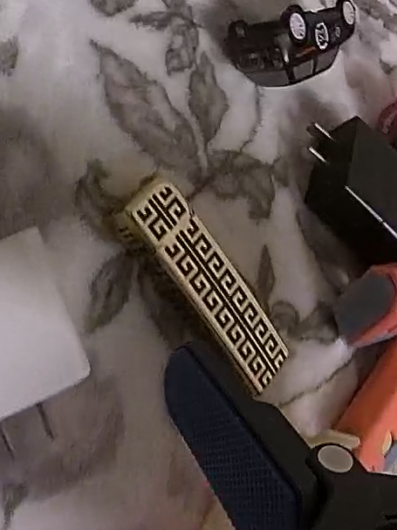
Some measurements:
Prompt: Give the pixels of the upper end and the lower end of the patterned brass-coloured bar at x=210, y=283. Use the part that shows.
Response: x=138, y=188 and x=277, y=380

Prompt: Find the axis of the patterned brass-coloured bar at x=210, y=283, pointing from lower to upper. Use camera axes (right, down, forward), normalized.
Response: x=-0.59, y=-0.75, z=-0.31

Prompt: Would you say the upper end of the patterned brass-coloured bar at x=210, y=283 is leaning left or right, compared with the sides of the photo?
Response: Left

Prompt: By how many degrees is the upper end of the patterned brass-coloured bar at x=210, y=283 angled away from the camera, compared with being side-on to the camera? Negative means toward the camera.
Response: -22

